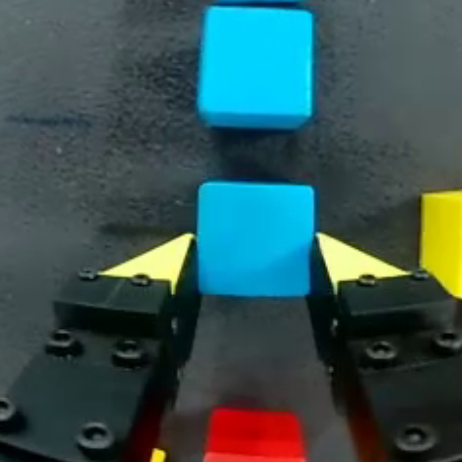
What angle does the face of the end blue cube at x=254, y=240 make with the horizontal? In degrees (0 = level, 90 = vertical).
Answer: 2°
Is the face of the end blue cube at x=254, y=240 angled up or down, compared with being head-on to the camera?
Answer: down
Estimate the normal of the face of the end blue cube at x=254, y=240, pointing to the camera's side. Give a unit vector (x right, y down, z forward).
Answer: (-0.02, 0.13, -0.99)
